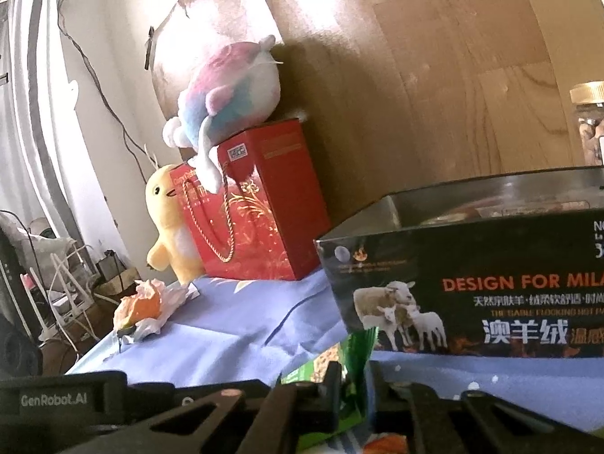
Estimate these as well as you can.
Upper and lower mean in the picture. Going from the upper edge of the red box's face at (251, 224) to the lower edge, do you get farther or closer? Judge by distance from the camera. farther
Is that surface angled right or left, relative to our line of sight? left
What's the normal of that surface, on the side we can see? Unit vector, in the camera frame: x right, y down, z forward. x=-0.61, y=0.35, z=-0.72
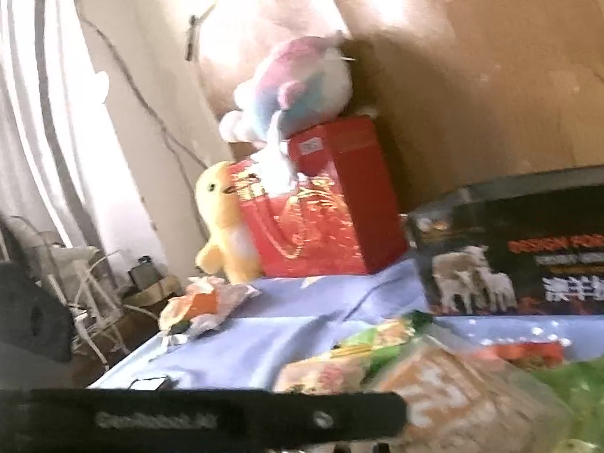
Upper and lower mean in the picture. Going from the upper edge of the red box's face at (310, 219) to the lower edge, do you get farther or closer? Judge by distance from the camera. farther
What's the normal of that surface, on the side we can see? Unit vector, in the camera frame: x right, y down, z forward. x=-0.69, y=0.30, z=-0.66
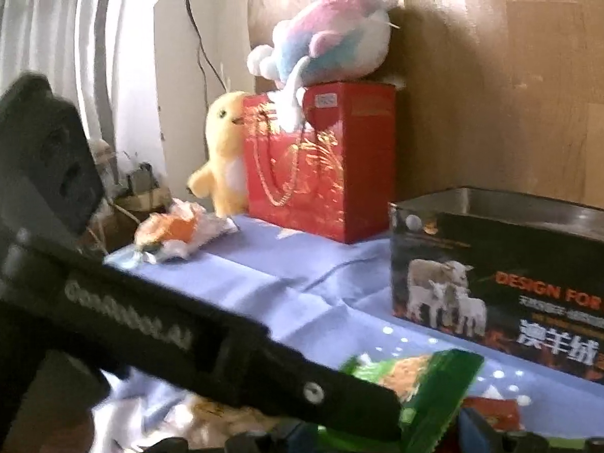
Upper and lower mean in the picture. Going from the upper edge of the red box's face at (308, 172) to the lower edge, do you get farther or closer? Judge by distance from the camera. farther
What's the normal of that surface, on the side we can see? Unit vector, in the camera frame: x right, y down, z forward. x=-0.74, y=0.22, z=-0.63
